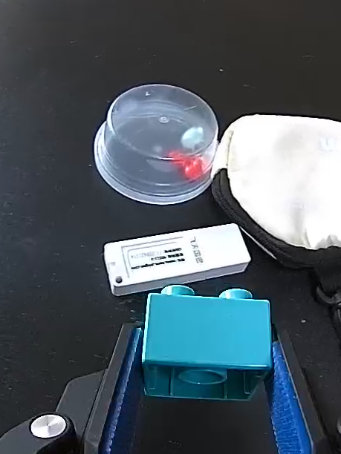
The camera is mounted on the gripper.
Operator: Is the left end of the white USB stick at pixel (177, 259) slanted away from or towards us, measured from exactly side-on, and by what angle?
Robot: 14 degrees towards us.
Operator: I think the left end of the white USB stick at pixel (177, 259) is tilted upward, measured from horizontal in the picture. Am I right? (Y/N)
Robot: N
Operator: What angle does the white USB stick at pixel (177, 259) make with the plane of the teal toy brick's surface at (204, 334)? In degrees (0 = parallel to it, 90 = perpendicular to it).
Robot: 4 degrees.
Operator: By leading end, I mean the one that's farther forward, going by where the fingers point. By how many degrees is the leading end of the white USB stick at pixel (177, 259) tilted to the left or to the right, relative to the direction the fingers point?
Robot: 71 degrees to the right.
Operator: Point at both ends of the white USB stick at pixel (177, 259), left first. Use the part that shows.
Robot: (106, 271) and (247, 246)
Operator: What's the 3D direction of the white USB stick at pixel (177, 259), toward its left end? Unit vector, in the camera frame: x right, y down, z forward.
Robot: [-0.96, 0.15, -0.24]
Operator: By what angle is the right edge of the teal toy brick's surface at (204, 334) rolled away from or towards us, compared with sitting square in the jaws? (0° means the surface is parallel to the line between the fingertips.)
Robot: 6 degrees away from us.
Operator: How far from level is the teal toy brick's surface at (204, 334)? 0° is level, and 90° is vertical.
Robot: 5 degrees.
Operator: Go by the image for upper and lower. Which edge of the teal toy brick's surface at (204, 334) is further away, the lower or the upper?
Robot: The upper edge.
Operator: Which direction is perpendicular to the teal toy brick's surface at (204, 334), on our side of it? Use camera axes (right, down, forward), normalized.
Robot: [0.06, -0.51, -0.86]
